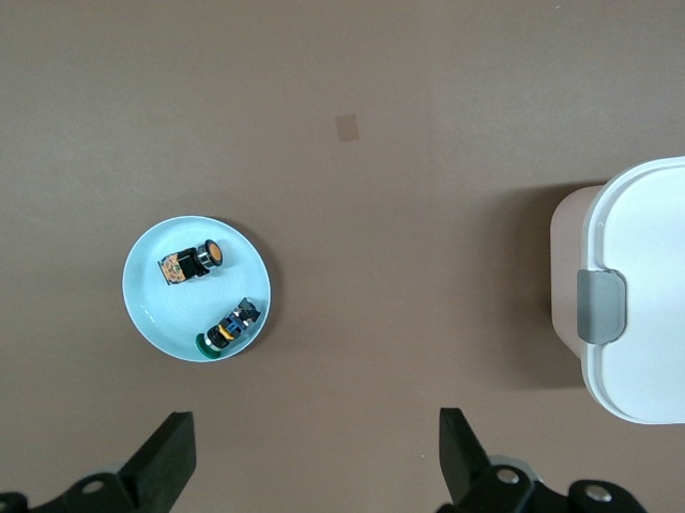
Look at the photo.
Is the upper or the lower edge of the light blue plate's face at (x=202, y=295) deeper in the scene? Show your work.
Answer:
Normal (right, down, forward): [-0.06, 0.16, -0.99]
Result: Lower.
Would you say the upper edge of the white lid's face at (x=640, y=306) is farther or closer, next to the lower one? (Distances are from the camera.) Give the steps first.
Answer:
Normal (right, down, forward): [-0.04, 0.17, -0.99]
Result: Closer.
